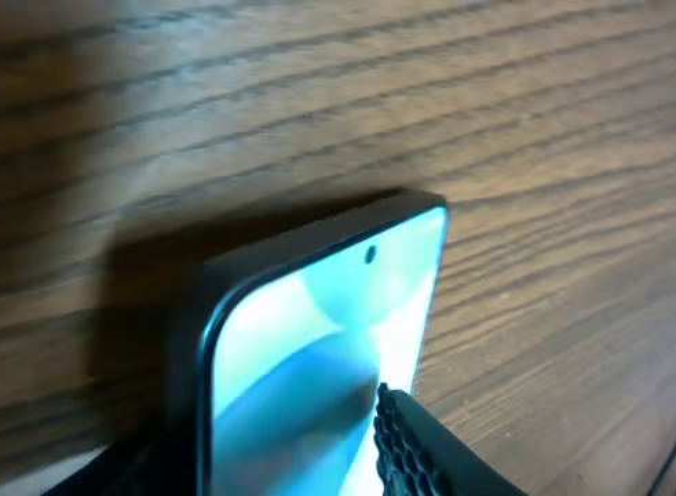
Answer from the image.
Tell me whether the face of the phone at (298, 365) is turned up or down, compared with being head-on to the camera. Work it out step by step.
Normal (right, down, forward): [0.70, 0.28, -0.66]
Result: Down.
